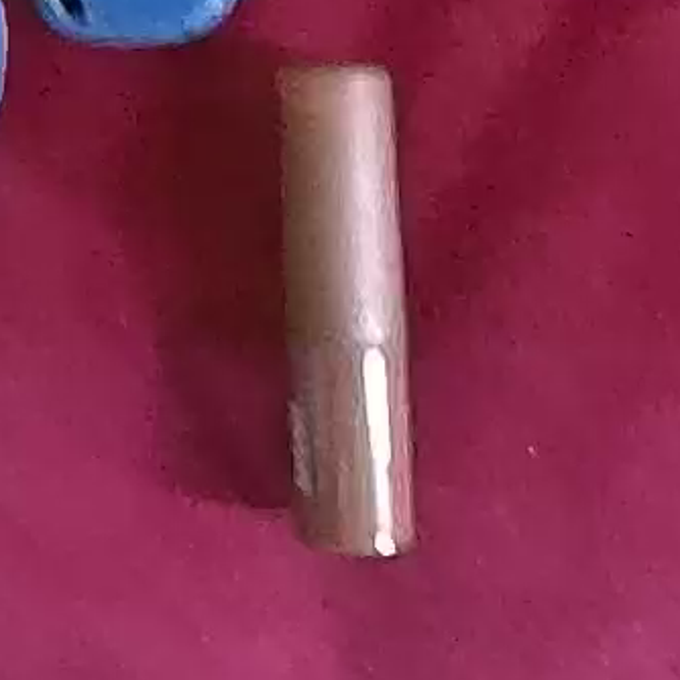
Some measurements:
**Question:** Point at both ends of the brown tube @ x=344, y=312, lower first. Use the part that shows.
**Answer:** x=358, y=555 and x=337, y=65

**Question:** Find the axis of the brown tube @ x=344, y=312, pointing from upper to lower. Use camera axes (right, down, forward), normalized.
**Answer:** x=0.02, y=0.98, z=0.17

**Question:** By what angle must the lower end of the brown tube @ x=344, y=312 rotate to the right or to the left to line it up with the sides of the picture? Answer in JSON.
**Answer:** {"turn": "left", "degrees": 2}

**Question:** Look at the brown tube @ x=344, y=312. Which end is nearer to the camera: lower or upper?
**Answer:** upper

